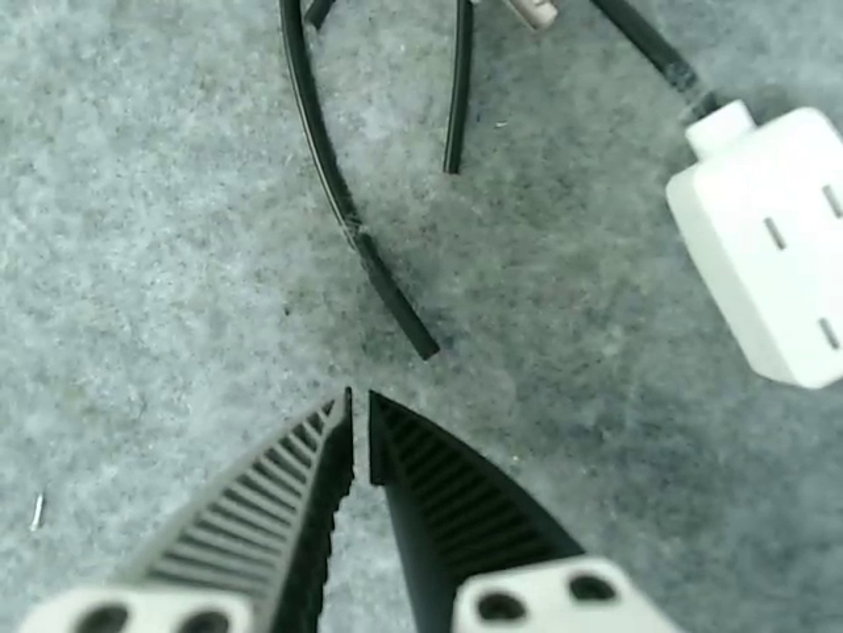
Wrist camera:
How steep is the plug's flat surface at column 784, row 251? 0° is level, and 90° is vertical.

7 degrees.

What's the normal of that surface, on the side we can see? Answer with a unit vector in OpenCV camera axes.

(-0.23, 0.01, -0.97)

